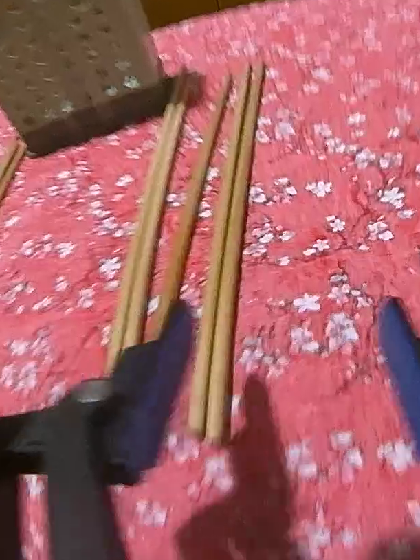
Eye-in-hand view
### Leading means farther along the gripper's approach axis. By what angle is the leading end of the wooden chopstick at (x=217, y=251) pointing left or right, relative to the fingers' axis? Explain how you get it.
Ends: upper (x=248, y=66); lower (x=195, y=436)
Axis, lower to upper (right, down, forward): (0.12, -0.83, 0.54)
Fingers: (0.17, -0.42, 0.89)
Result: 1° right

